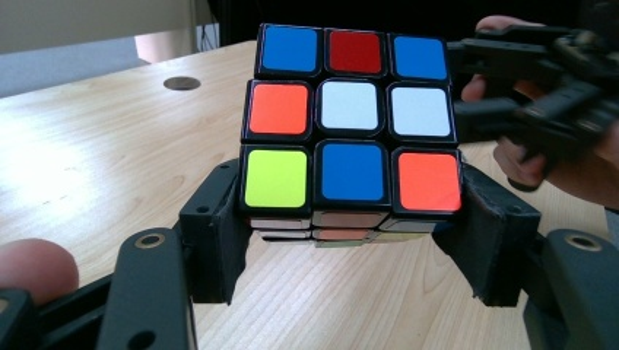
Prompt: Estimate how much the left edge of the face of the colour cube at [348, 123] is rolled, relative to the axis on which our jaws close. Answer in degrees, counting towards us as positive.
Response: -8

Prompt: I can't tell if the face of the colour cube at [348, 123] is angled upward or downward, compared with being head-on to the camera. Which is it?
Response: upward

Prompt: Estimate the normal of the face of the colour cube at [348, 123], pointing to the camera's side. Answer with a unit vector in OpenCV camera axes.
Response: x=-0.13, y=-0.23, z=-0.96

